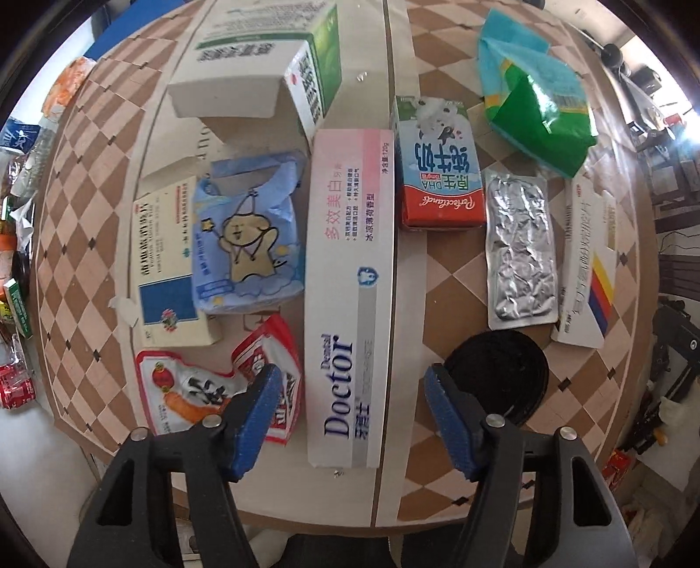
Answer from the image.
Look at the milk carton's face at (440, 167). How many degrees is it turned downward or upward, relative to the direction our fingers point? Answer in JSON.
{"direction": "up", "degrees": 12}
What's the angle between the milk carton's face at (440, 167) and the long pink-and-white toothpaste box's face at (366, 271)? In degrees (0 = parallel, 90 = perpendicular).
4°
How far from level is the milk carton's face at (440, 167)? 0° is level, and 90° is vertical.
1°
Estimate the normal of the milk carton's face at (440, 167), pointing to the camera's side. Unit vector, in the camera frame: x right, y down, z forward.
x=-0.01, y=0.01, z=-1.00
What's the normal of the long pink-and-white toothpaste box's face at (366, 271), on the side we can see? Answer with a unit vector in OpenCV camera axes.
x=-0.09, y=-0.01, z=-1.00
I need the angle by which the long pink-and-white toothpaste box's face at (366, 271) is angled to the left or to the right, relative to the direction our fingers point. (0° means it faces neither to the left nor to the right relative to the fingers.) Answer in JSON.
{"direction": "left", "degrees": 6}
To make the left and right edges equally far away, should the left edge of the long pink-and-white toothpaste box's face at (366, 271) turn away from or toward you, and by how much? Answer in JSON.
{"turn": "toward", "degrees": 2}
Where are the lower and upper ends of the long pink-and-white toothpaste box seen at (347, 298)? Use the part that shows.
(341, 468) and (354, 127)
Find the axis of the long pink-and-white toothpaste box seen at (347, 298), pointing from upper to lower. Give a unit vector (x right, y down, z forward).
x=-0.04, y=1.00, z=-0.02
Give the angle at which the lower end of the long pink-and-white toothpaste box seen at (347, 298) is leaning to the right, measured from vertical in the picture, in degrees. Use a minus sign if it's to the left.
-2
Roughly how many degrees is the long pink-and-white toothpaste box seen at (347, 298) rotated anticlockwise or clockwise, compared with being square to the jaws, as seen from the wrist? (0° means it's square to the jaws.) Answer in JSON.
{"direction": "clockwise", "degrees": 2}
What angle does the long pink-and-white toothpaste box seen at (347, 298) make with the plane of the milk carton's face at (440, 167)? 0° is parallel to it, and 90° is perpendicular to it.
2°
